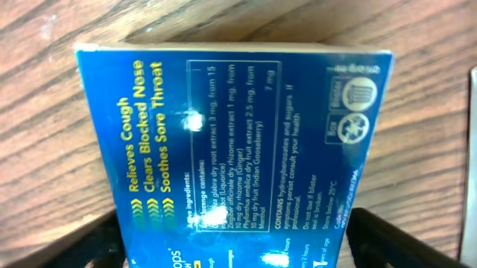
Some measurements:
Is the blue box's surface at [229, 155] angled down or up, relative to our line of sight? Down.
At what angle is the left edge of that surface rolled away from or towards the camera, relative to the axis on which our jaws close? 0 degrees.
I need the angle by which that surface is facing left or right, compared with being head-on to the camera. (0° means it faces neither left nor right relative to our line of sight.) 2 degrees left.
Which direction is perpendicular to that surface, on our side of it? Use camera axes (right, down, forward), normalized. x=0.00, y=0.35, z=-0.94
